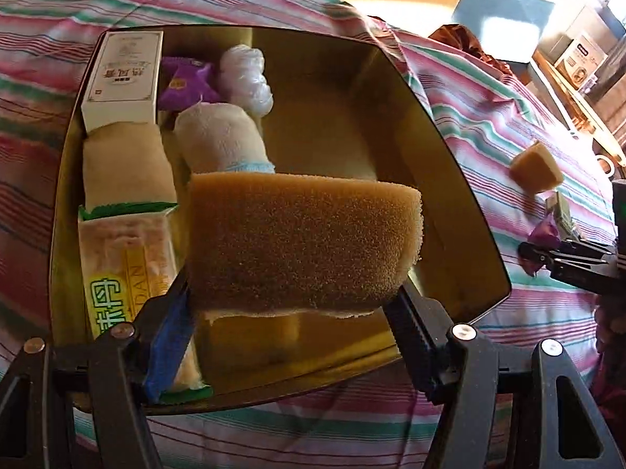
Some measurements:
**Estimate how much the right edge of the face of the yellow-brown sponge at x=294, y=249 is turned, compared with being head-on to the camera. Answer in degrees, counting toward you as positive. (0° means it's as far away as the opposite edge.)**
-4

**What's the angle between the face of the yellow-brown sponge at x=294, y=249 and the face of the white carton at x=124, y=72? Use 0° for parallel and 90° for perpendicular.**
31 degrees.

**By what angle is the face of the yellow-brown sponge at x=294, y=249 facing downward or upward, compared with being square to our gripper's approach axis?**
22 degrees up.

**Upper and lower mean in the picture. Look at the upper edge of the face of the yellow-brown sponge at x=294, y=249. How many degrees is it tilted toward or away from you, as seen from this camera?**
5 degrees toward.

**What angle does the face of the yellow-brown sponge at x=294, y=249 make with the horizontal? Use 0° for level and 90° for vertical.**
30 degrees.

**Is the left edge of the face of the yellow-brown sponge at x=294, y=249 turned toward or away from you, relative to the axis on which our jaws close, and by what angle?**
2 degrees toward.

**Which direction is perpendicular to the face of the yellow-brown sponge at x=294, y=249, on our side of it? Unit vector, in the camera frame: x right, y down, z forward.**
(0.12, 0.04, -0.99)

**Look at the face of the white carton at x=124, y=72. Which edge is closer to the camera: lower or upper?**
Lower.

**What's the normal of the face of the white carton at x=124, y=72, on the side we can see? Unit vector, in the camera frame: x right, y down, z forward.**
(0.33, -0.42, -0.85)

